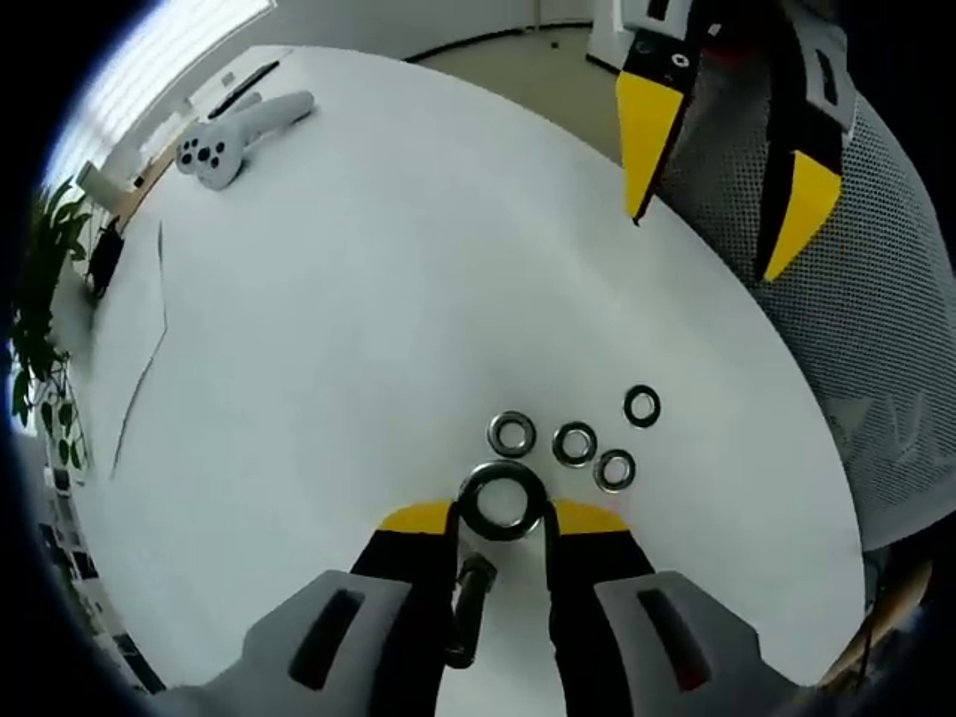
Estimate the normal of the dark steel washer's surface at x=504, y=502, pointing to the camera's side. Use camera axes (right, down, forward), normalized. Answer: [-0.09, -0.21, -0.97]
